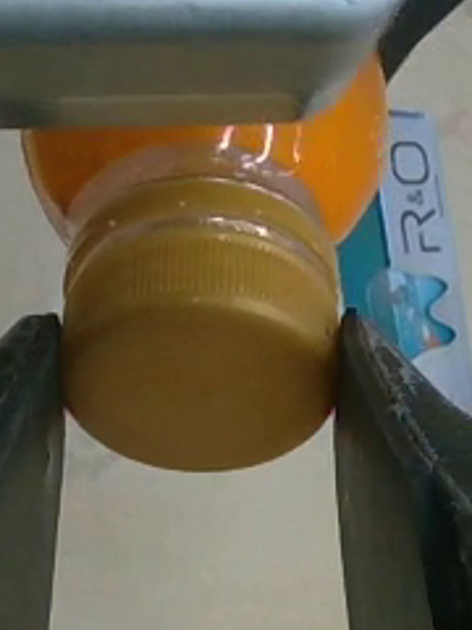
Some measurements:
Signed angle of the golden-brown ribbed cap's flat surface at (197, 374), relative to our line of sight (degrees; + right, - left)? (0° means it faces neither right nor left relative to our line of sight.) -5
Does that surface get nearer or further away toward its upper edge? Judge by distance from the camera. nearer
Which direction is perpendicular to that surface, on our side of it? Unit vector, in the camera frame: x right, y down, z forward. [-0.03, 0.58, -0.81]
